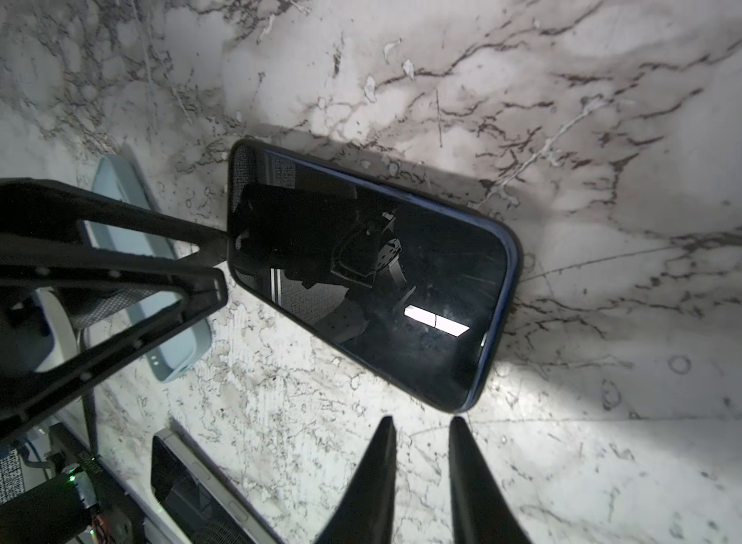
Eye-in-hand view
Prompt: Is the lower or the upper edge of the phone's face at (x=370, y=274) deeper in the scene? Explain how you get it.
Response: Normal (right, down, forward): x=-0.57, y=0.18, z=-0.80
Result: The lower edge.

